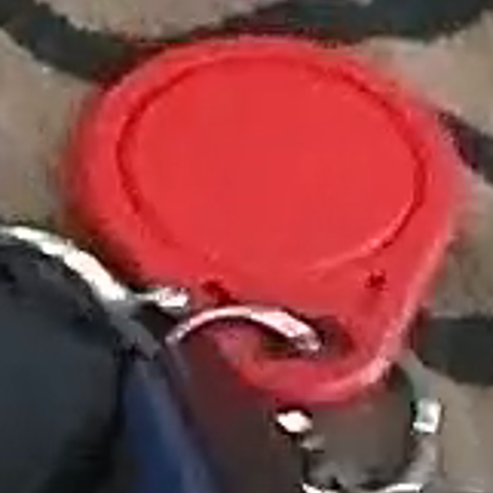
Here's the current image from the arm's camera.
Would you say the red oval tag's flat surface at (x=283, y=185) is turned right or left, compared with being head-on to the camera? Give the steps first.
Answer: Normal (right, down, forward): [0.18, -0.59, -0.79]
Result: right
